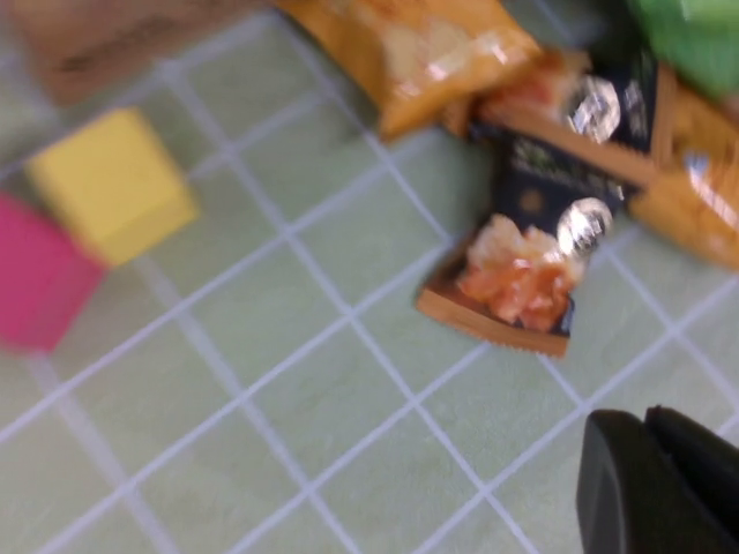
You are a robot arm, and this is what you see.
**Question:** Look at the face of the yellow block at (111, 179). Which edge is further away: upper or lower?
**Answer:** upper

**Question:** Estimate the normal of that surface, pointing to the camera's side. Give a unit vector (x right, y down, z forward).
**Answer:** (0.09, -0.22, -0.97)

